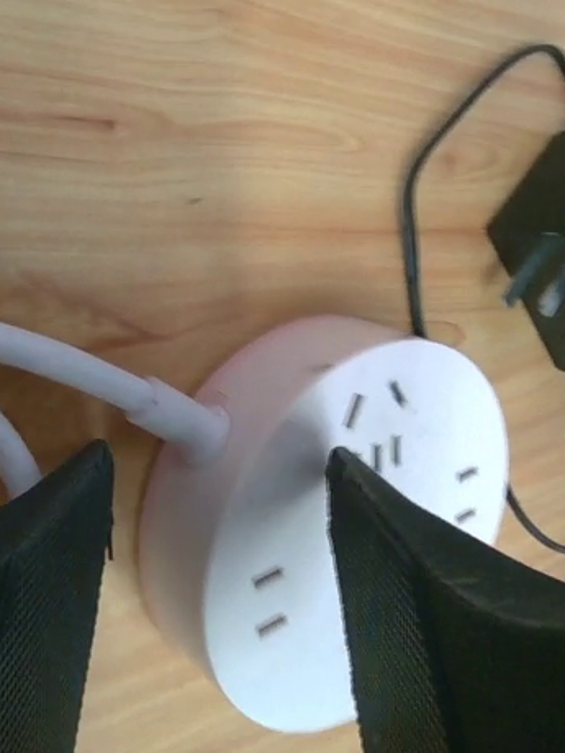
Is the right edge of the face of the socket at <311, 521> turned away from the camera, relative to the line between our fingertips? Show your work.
Normal (right, down, forward): (0.61, 0.21, -0.77)
Line between the fingertips: (1.00, 0.02, 0.08)
Result: Yep
